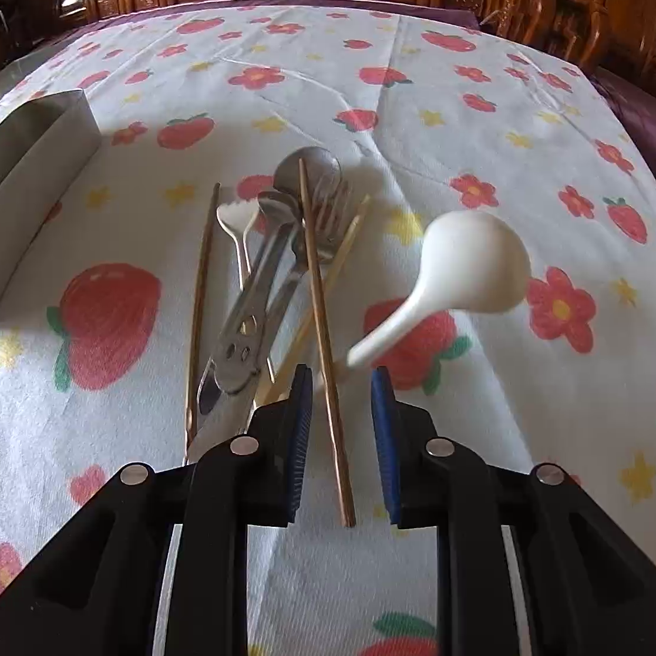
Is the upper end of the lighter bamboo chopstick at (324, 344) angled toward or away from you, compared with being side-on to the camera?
away
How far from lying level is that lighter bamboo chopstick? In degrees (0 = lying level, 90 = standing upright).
1 degree
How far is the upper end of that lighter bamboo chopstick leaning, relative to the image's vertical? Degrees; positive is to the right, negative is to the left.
-8
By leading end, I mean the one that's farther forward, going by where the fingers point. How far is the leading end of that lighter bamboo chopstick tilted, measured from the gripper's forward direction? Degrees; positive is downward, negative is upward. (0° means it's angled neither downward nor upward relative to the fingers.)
-45
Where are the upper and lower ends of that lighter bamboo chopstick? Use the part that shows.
(301, 158) and (351, 527)
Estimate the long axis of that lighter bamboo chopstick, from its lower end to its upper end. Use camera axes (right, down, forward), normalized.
[-0.13, -0.90, 0.41]
